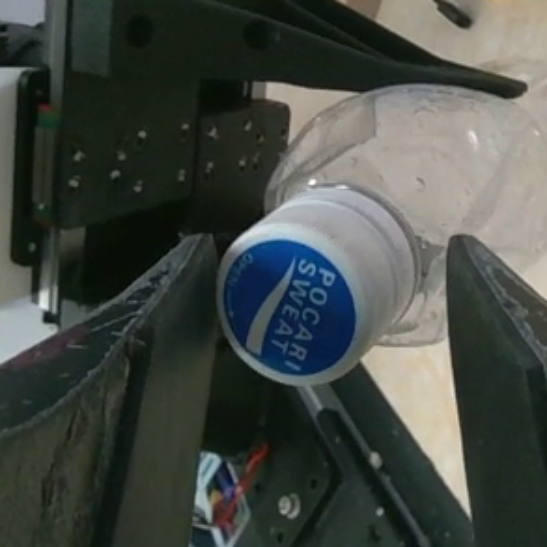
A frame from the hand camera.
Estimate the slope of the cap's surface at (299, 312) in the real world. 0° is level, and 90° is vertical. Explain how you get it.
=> Normal (right, down, forward): x=-0.40, y=0.32, z=-0.86
Up: x=-0.82, y=-0.25, z=-0.52
Result: 46 degrees
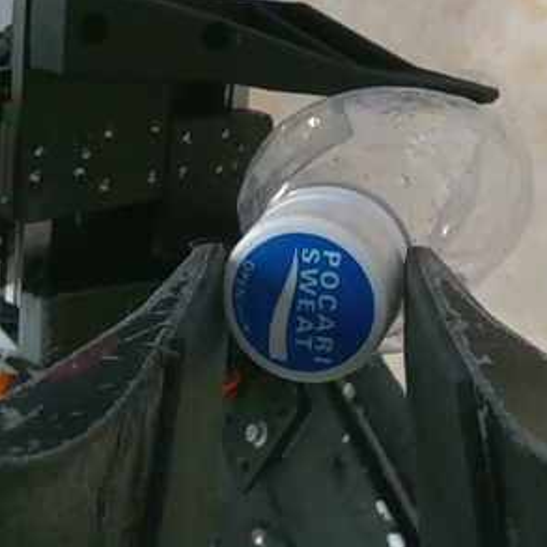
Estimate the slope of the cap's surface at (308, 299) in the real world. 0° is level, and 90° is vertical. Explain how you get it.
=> Normal (right, down, forward): x=-0.19, y=0.35, z=-0.92
Up: x=-0.83, y=-0.29, z=-0.48
Result: 60 degrees
